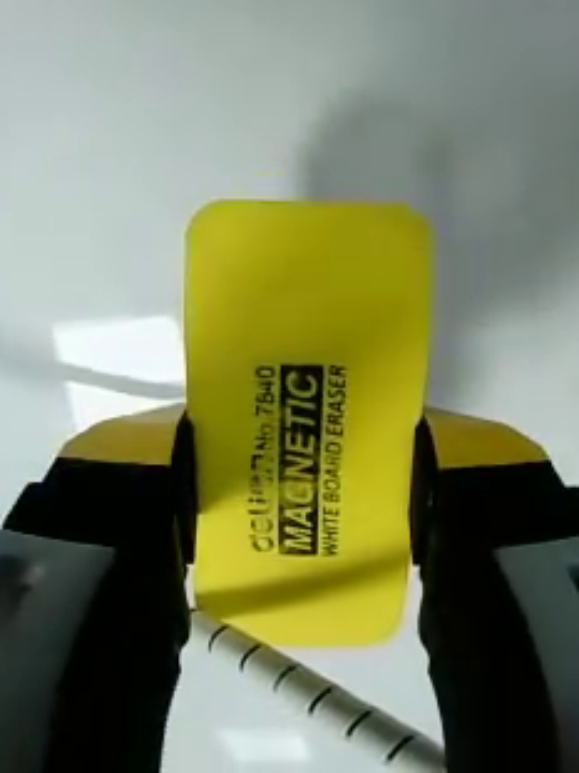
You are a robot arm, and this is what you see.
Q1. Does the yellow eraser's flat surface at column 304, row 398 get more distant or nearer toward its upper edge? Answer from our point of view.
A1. Nearer

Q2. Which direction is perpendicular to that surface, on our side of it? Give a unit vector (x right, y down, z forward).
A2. [-0.03, 0.24, -0.97]

